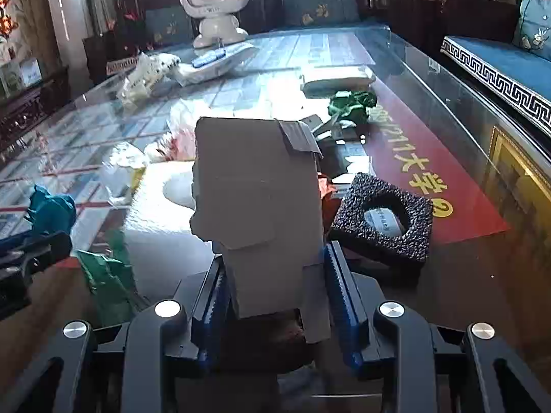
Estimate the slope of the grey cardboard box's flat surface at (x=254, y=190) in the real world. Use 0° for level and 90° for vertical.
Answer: 57°
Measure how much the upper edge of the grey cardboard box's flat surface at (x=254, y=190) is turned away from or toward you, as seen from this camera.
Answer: 1° toward
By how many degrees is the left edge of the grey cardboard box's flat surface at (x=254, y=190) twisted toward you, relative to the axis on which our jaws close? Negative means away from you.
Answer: 11
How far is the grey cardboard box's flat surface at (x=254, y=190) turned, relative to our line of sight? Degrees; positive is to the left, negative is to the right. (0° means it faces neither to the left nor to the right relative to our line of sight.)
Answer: -7
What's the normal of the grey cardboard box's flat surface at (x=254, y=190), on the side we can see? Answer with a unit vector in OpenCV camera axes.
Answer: (0.19, 0.07, -0.98)
